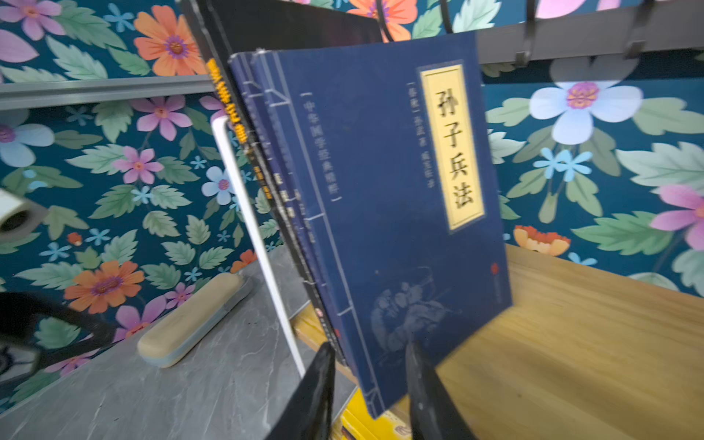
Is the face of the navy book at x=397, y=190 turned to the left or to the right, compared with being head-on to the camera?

right

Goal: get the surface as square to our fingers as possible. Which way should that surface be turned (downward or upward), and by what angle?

turn it 21° down

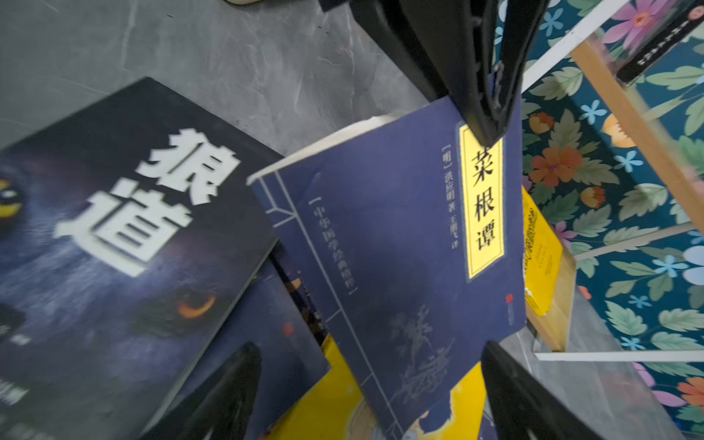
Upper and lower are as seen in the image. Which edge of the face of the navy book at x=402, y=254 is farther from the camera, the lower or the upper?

lower

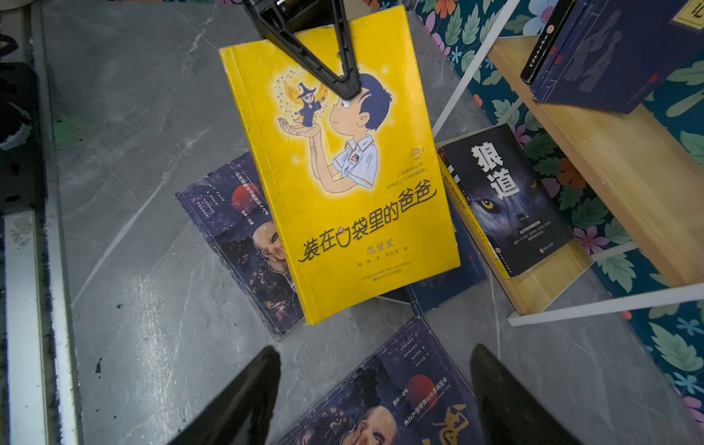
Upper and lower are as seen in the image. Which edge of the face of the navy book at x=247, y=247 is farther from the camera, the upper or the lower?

upper

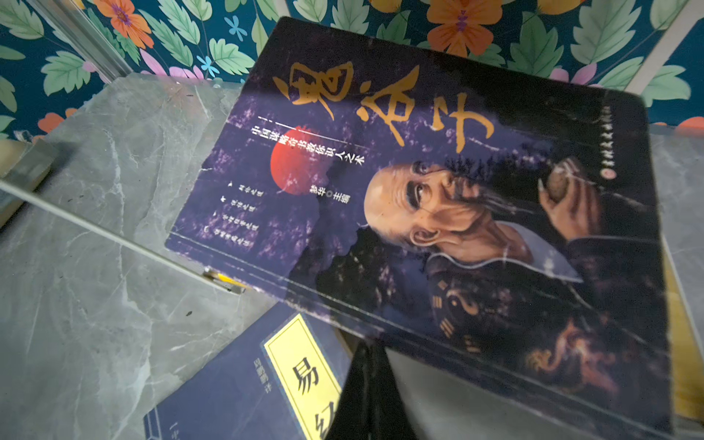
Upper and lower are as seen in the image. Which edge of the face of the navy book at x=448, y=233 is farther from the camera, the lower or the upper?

upper

